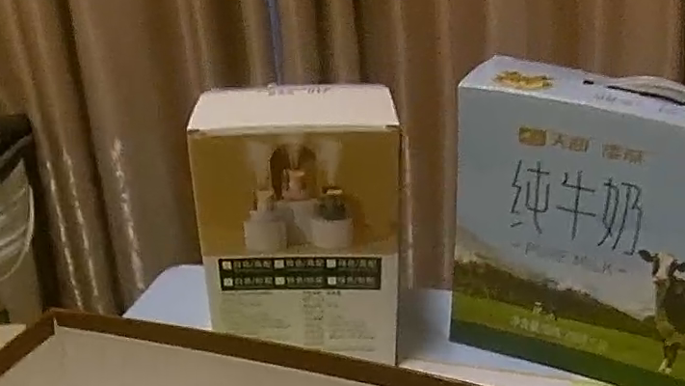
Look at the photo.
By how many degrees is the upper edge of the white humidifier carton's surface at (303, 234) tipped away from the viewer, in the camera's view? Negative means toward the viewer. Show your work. Normal (right, down, forward): (0.02, 0.34, -0.94)
Result: -23
